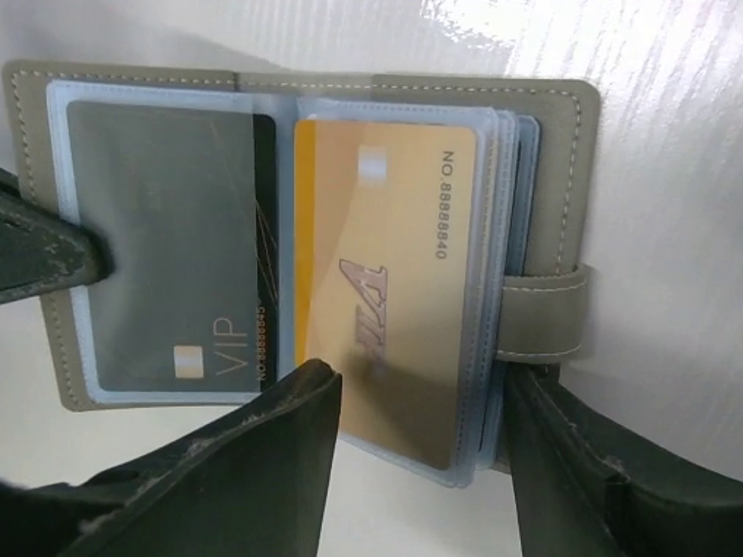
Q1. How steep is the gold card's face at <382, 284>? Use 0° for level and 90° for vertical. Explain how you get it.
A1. Normal (right, down, forward): (-0.54, 0.17, -0.82)
Up: (-0.52, 0.20, -0.83)
Result: 2 deg.

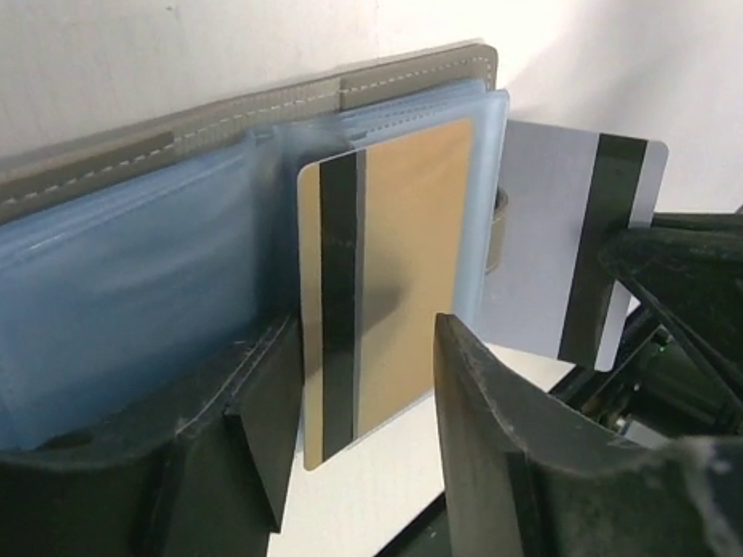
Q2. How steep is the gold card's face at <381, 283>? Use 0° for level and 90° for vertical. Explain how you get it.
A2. Normal (right, down, forward): (0.67, 0.41, -0.62)
Up: (0.70, 0.40, -0.58)
Result: 3 deg.

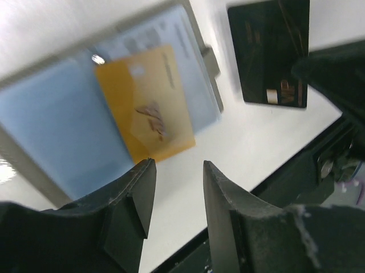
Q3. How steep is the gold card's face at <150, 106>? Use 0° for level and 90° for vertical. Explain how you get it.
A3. Normal (right, down, forward): (0.41, 0.35, -0.84)
Up: (0.48, 0.32, -0.82)
Result: 5 deg.

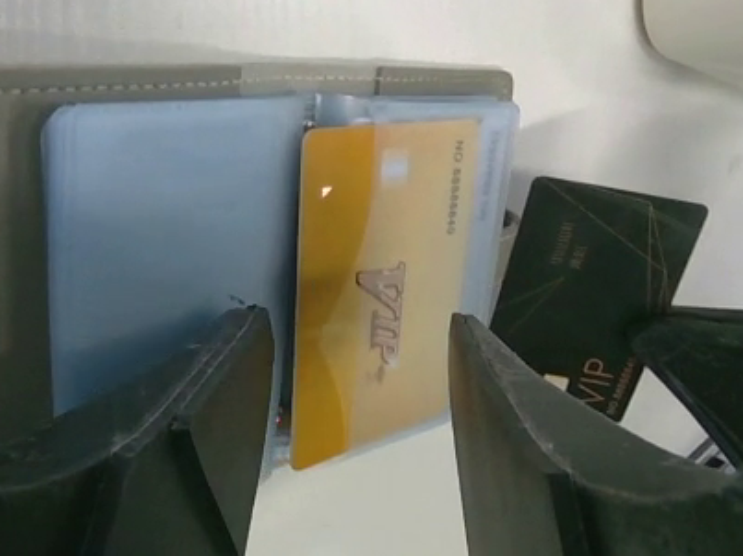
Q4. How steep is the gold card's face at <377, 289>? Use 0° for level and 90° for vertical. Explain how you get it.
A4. Normal (right, down, forward): (0.64, 0.34, -0.69)
Up: (0.69, 0.31, -0.65)
Result: 4 deg.

